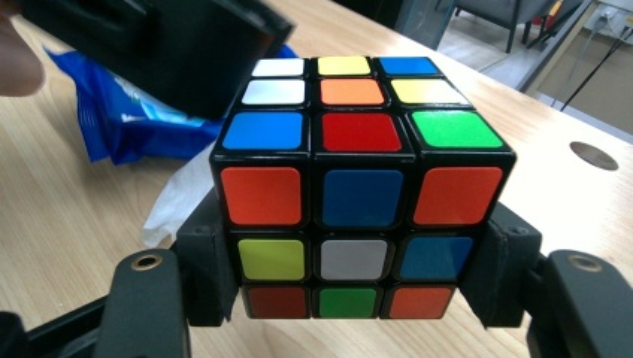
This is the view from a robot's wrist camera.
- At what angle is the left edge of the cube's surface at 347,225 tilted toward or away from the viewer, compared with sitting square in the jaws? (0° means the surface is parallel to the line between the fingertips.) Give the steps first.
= Normal (right, down, forward): x=0.01, y=0.58, z=-0.82
Line between the fingertips: x=1.00, y=0.01, z=0.01
Result: 0°
